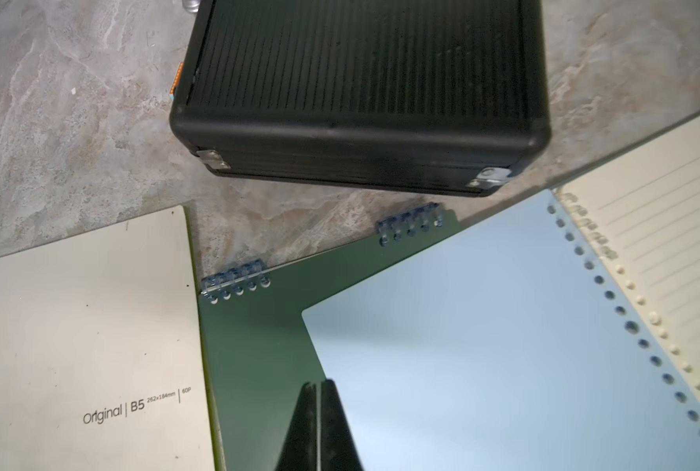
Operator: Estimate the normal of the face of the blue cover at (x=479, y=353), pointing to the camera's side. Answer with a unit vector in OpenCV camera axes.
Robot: x=0.01, y=-0.26, z=-0.97
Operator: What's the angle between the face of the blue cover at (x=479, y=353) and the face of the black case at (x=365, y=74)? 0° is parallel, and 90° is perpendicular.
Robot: 1 degree
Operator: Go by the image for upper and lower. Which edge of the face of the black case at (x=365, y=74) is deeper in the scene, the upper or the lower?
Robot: the upper edge
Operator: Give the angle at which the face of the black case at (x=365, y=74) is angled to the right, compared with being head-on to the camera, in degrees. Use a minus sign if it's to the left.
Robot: 2
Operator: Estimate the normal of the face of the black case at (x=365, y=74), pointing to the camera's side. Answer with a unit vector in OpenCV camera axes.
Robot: x=0.00, y=-0.24, z=-0.97
